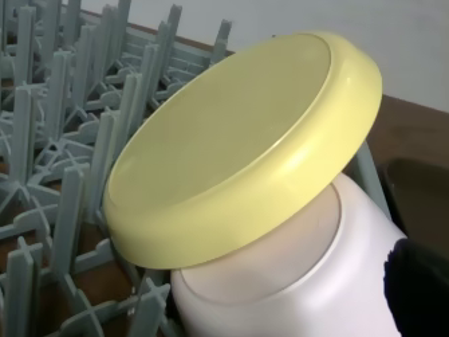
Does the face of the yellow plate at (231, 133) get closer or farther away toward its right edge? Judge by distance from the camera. Closer
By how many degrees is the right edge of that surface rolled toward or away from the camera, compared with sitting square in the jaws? Toward by 36 degrees
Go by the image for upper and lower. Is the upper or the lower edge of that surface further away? Upper
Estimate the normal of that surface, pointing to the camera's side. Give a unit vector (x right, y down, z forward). [-0.54, -0.69, -0.49]
